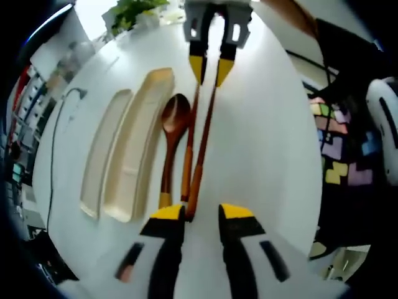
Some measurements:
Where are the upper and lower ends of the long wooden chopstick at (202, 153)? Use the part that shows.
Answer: (215, 84) and (188, 221)
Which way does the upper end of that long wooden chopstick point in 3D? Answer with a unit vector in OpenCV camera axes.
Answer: [0.19, -0.90, 0.40]
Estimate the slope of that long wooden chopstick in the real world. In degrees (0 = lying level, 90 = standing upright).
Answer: 3 deg.
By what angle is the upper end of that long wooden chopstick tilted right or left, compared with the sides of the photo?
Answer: 11 deg right.
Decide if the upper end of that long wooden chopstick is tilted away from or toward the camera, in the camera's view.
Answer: Away from the camera.
